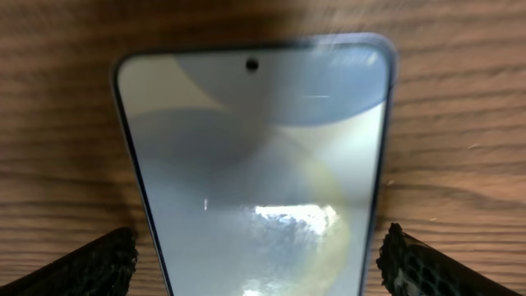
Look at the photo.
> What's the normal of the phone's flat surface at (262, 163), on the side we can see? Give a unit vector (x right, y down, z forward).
x=0.03, y=0.38, z=-0.92
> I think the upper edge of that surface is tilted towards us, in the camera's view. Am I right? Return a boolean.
True
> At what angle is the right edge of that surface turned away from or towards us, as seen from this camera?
2 degrees away.
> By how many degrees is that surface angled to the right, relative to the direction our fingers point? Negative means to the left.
2
